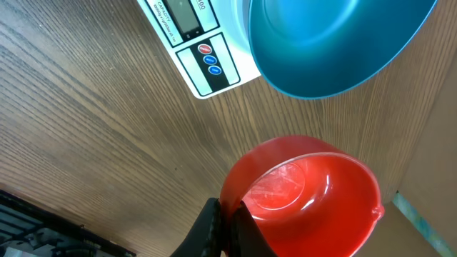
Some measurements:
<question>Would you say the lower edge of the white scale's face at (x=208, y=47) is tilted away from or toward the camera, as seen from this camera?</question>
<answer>Away.</answer>
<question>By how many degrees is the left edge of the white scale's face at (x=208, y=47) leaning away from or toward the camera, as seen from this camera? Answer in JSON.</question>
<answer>{"direction": "toward", "degrees": 6}</answer>
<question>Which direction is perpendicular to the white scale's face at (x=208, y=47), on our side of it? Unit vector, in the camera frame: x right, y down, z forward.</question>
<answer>(0.16, 0.69, -0.71)</answer>
